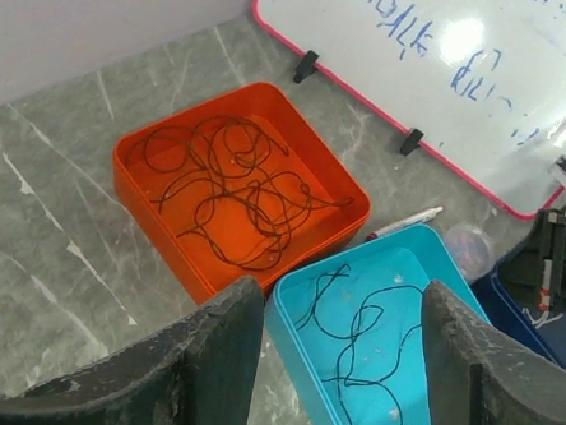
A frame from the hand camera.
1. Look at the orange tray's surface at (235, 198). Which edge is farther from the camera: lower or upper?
The upper edge
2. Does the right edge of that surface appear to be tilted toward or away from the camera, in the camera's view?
Away from the camera
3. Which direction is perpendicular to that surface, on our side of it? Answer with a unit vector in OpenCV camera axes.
x=0.23, y=-0.45, z=-0.87
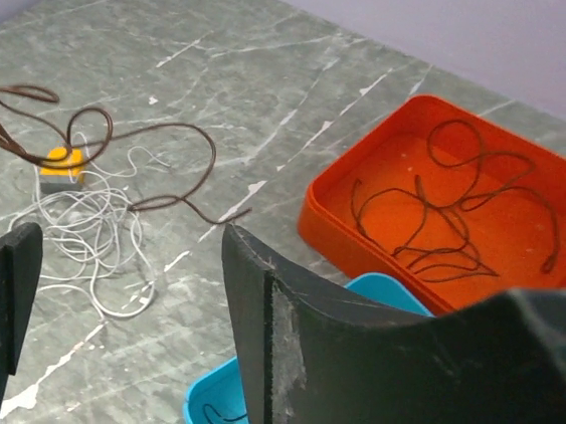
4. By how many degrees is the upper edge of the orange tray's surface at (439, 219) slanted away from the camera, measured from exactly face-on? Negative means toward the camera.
34
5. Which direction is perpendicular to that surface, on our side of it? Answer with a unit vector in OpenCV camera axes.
x=0.12, y=-0.53, z=-0.84
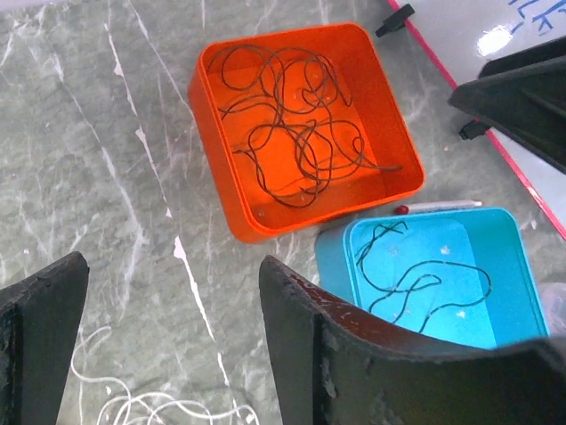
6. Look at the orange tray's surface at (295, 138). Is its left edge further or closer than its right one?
Closer
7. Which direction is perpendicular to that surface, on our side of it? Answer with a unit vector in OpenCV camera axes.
x=0.39, y=-0.21, z=-0.90
